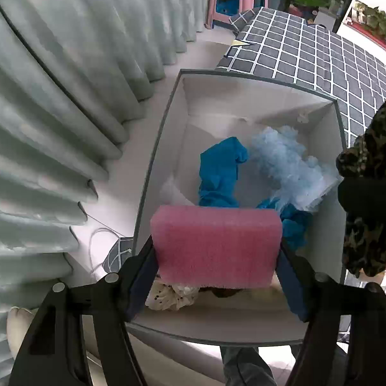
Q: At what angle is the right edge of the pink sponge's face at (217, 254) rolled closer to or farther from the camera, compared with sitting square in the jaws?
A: Closer by 2 degrees.
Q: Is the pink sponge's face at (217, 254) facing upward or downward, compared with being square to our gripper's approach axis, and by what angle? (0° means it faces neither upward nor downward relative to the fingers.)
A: Up by 1 degree.
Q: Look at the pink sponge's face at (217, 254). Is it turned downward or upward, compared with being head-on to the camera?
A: Down.
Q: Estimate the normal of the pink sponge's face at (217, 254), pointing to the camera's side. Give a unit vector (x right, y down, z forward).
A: [-0.15, 0.27, -0.95]
